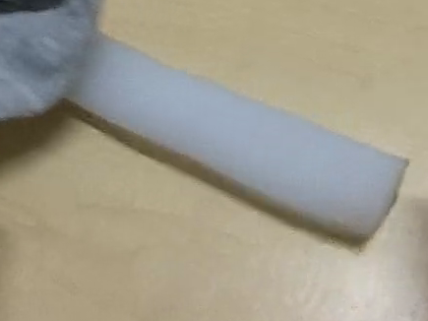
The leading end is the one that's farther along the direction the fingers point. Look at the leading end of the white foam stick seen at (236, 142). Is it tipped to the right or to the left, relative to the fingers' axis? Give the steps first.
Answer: Ends: left (84, 66); right (391, 209)
Axis, right to left (right, down, forward): x=-0.87, y=-0.43, z=0.22
Fingers: x=0.01, y=-0.59, z=0.81
Result: left
